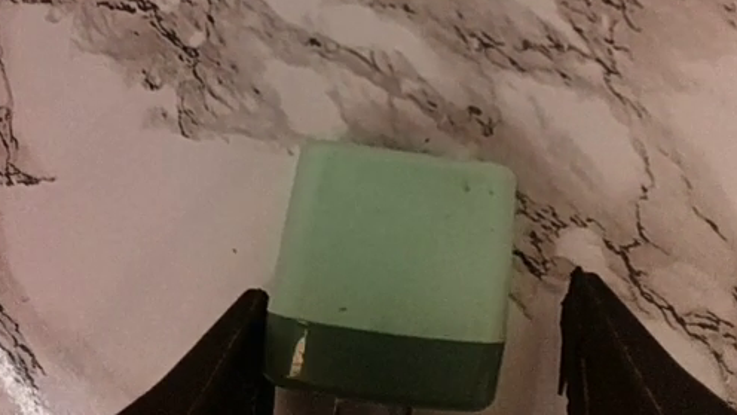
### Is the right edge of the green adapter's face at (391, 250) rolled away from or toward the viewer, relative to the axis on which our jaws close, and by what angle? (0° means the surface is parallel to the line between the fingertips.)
Away by 3 degrees

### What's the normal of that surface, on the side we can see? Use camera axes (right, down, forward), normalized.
[-0.02, -0.15, -0.99]

